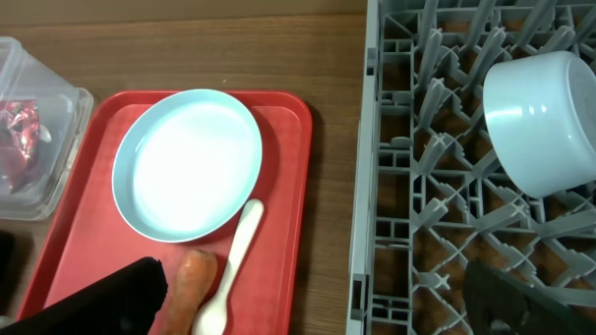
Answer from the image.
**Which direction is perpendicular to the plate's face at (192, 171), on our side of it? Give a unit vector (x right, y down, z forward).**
[-0.21, -0.30, -0.93]

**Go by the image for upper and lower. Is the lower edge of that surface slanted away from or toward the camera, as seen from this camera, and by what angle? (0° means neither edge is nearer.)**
toward the camera by 20°

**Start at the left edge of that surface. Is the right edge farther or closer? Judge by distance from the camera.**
closer

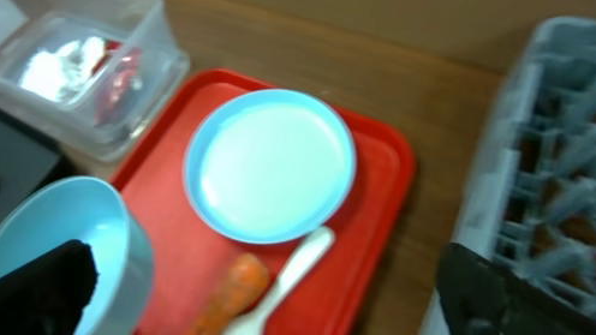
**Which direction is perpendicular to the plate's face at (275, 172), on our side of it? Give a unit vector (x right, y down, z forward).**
[-0.10, -0.42, -0.90]

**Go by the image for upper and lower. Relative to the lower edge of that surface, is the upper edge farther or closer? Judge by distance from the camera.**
farther

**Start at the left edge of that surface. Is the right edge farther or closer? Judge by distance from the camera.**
closer

